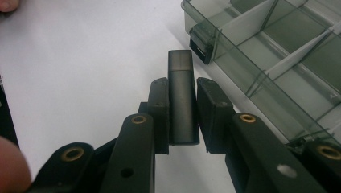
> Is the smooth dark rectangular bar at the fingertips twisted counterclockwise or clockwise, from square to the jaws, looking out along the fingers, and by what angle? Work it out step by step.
Ends: upper [180, 49]; lower [184, 145]
Axis, lower to upper (right, down, forward): x=-0.01, y=-0.93, z=0.38
Fingers: x=-0.01, y=-0.31, z=0.95
Result: CCW by 1°.
